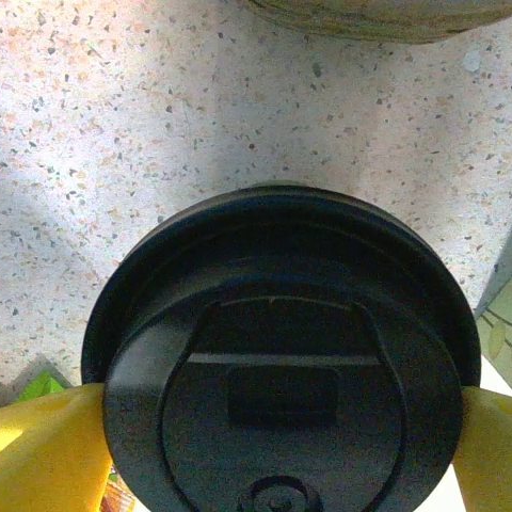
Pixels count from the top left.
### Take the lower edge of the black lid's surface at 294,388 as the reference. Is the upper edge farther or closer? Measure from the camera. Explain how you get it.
Normal (right, down, forward): (-0.05, 0.26, -0.96)
Result: Closer

